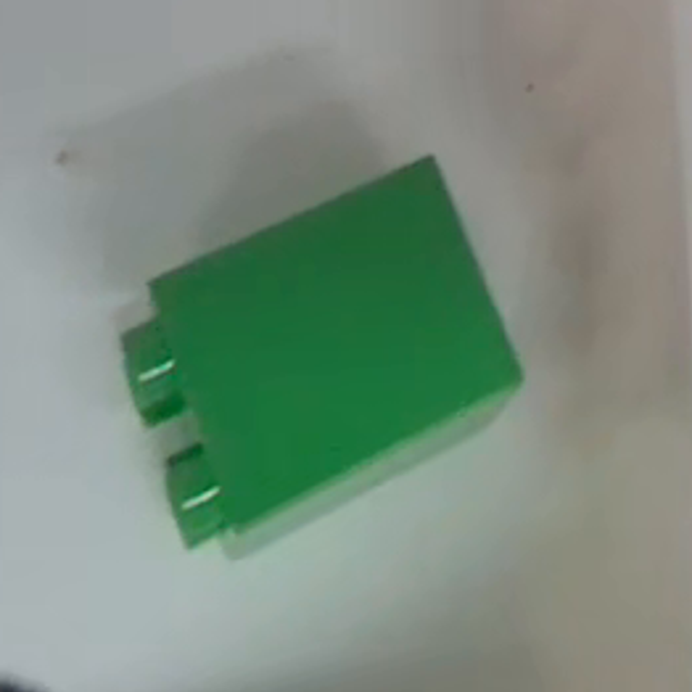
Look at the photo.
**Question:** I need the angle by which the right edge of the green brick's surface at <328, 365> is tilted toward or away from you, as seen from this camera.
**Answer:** away by 1 degree

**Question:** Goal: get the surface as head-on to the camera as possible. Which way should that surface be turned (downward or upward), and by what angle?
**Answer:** turn it down by 10 degrees

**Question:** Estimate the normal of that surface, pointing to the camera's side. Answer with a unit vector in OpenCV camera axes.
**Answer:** [0.02, -0.18, -0.98]

